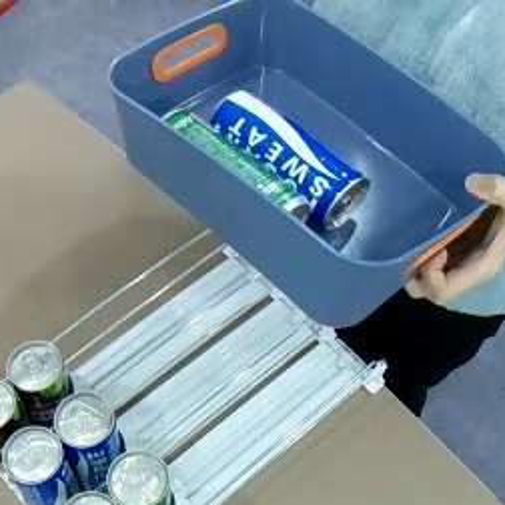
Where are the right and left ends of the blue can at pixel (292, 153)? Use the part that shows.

(359, 208) and (222, 101)

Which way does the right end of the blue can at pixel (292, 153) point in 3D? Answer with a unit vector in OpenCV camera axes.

x=0.69, y=0.62, z=-0.36

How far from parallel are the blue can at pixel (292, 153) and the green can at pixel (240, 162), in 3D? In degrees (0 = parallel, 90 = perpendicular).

6 deg

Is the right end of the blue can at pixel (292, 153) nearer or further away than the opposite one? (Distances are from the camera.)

nearer

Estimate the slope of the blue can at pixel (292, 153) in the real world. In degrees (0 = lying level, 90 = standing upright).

1 deg

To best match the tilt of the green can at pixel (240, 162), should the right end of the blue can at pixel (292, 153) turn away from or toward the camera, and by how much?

turn it away from the camera by 6 deg

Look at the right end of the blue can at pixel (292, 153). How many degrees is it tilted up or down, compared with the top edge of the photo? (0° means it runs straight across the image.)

down by 38 deg

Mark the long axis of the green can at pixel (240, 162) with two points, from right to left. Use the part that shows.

(310, 215) and (168, 112)

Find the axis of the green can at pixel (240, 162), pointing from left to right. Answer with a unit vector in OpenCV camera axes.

x=0.75, y=0.60, z=-0.27

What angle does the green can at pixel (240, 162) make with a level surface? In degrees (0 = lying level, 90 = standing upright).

4 deg

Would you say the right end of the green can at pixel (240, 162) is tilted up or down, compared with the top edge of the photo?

down

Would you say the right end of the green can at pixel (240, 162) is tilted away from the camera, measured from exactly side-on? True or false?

false

